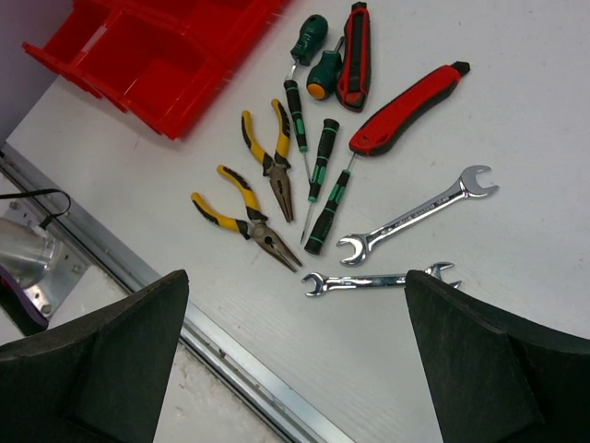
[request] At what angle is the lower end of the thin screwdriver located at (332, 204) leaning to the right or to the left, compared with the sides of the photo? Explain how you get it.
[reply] Ends: lower (311, 253); upper (354, 154)
Result: To the left by 24°.
